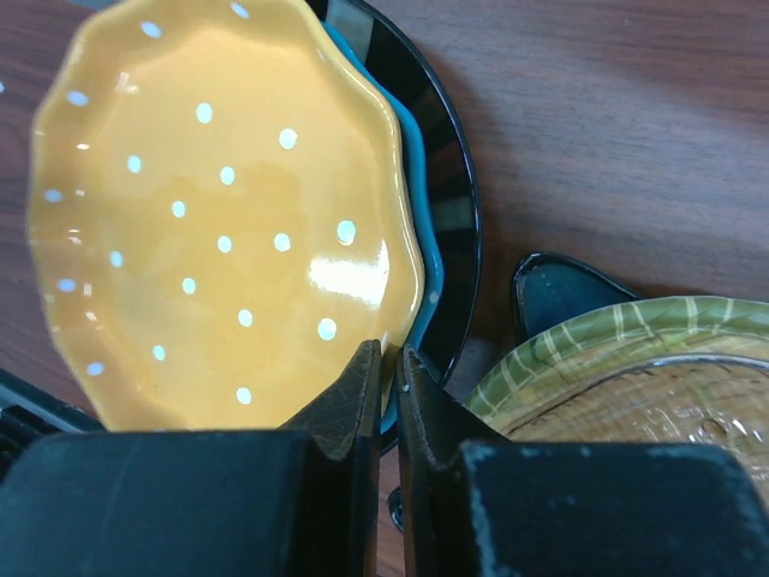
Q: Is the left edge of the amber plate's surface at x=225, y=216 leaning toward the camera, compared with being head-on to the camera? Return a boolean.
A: False
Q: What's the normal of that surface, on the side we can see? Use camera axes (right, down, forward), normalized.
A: [-0.40, 0.18, -0.90]
